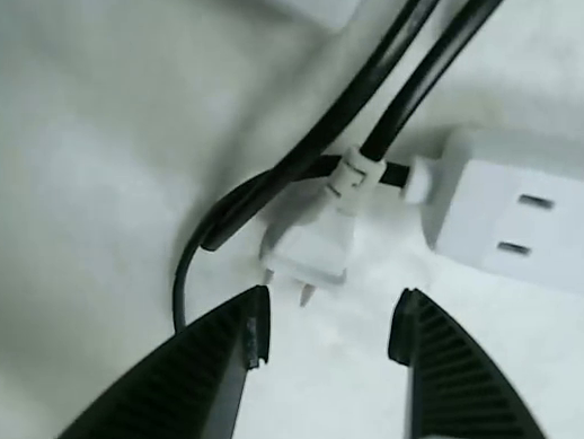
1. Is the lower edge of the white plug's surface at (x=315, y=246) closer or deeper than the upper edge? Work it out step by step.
Normal (right, down, forward): [-0.02, 0.46, -0.89]
Result: Deeper
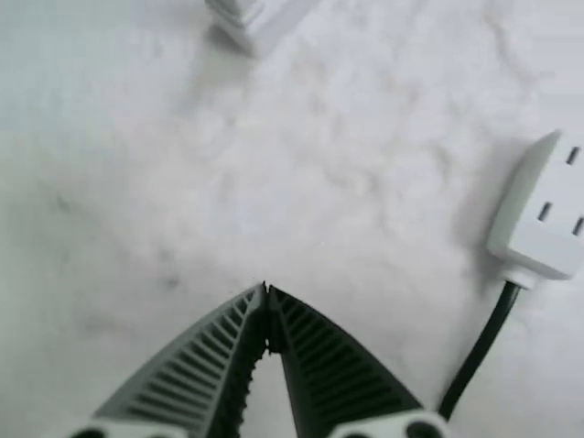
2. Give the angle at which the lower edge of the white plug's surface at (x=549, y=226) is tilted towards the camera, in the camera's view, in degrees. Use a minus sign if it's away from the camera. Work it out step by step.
Normal (right, down, forward): [-0.20, 0.00, -0.98]
Result: -1
